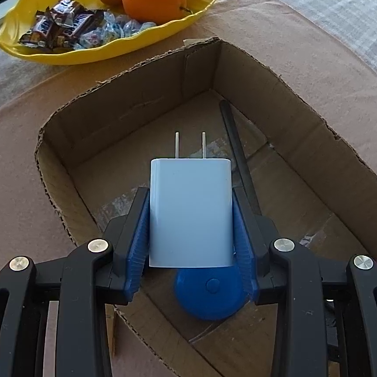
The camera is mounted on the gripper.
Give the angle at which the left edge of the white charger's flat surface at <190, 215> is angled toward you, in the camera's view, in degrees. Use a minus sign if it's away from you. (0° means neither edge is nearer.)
0
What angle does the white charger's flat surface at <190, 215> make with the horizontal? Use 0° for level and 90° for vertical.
11 deg
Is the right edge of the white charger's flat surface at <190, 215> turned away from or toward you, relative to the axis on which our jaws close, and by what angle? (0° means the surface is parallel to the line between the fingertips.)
toward by 1 deg
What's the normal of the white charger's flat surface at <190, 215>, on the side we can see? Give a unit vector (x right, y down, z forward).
x=-0.01, y=-0.18, z=-0.98
